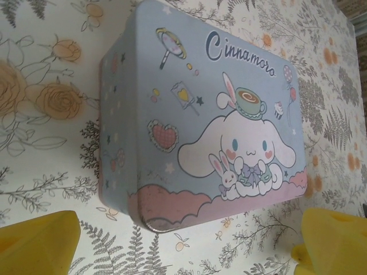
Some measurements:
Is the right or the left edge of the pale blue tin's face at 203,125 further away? Right.
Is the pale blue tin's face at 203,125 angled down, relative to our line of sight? No.
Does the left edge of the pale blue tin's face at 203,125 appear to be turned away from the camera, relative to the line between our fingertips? No.
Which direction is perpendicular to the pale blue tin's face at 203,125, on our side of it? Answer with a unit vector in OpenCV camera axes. (0.59, -0.11, -0.80)
